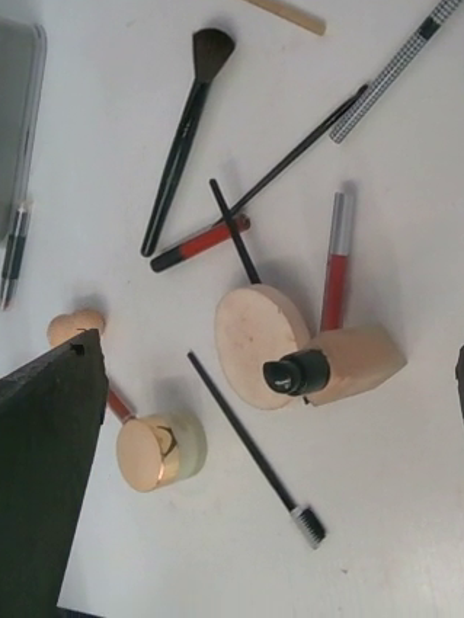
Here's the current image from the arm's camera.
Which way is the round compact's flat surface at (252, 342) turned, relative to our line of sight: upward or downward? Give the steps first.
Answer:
Normal (right, down, forward): x=-0.75, y=0.22, z=-0.63
Result: downward
